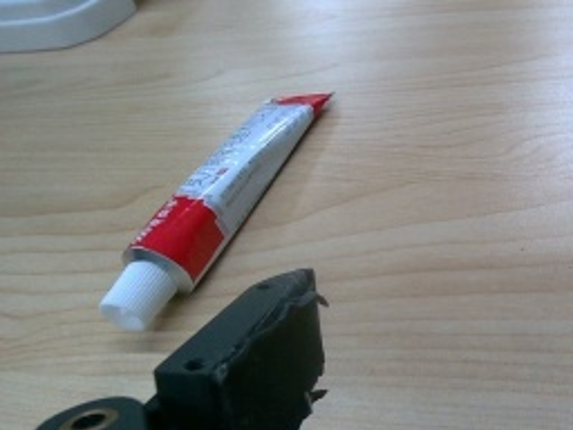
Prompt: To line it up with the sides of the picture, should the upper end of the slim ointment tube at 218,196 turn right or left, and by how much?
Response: Turn it left by 40°.

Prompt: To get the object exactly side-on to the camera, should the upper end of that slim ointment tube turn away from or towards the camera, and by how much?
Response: Turn it towards the camera by 40°.

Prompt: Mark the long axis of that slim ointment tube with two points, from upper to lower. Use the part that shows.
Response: 313,82 and 114,322

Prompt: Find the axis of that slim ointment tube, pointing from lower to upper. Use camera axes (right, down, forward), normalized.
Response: (0.41, -0.66, 0.63)

